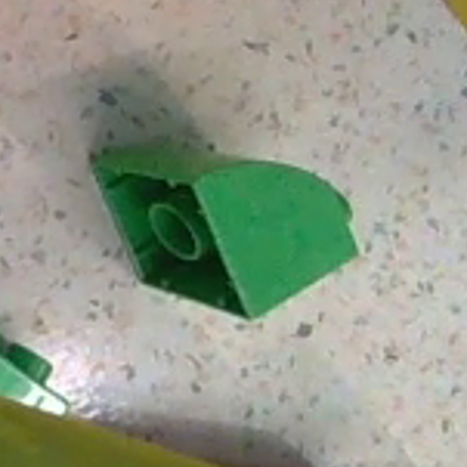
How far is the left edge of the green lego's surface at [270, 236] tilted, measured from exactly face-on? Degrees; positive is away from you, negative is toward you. -43
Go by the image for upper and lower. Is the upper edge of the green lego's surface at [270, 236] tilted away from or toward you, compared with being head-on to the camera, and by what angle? 11 degrees toward
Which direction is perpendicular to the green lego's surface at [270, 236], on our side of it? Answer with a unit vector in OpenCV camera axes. (0.65, 0.14, -0.74)
